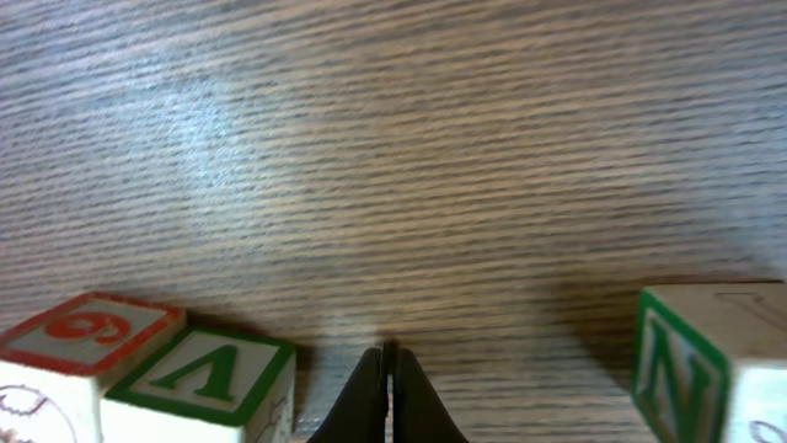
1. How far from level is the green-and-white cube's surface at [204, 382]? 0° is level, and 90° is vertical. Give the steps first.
Normal (right, down, forward): [0.10, -0.94, -0.32]
Up: [-0.12, 0.25, -0.96]
Result: 86°
